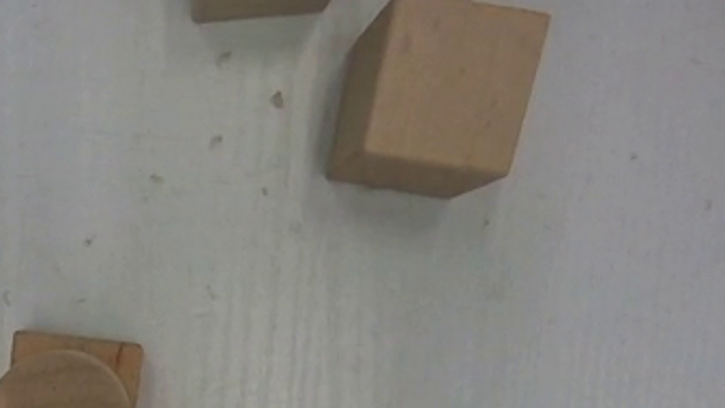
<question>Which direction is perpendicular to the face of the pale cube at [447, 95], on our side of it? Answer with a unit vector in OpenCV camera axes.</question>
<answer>[0.29, -0.14, -0.95]</answer>
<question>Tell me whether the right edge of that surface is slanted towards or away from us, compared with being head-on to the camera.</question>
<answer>Away from us</answer>
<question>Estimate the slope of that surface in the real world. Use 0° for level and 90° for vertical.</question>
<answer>2°</answer>
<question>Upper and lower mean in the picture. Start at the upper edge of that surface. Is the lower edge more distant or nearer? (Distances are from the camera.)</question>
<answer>Nearer</answer>
